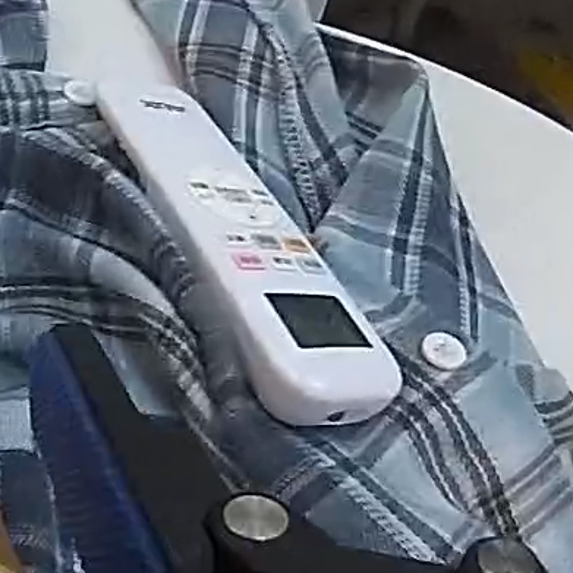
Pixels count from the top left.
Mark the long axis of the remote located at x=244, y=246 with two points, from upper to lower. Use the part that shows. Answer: x=126, y=65 and x=352, y=431
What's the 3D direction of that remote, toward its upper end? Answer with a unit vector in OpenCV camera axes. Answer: x=-0.43, y=-0.64, z=0.64
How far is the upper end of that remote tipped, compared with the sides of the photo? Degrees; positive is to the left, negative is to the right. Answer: 32
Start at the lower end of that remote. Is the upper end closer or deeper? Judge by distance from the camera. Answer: deeper
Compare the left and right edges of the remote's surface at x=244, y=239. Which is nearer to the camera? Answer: left
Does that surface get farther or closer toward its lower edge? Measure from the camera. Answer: closer
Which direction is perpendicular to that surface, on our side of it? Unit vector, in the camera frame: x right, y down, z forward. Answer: x=0.39, y=-0.77, z=-0.50
